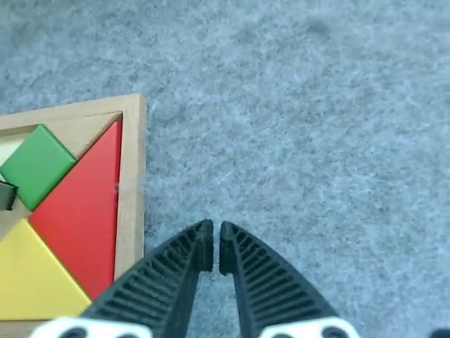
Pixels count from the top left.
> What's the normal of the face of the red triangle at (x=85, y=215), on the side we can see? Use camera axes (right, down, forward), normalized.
(-0.22, -0.26, -0.94)
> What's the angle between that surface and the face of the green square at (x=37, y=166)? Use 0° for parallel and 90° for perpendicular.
1°.
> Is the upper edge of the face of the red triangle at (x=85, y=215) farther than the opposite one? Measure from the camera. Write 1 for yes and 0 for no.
1
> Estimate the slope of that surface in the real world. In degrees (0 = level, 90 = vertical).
0°.
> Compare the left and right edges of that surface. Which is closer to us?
Right.
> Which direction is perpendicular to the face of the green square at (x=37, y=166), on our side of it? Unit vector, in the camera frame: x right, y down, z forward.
(-0.23, -0.25, -0.94)
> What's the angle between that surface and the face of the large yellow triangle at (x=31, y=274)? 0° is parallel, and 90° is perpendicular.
1°.
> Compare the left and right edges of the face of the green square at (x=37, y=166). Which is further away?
Left.
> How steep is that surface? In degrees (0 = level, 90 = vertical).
1°.
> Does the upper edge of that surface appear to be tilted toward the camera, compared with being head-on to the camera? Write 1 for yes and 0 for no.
0
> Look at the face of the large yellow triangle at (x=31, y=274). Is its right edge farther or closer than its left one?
Closer.
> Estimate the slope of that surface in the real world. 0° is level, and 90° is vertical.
1°.
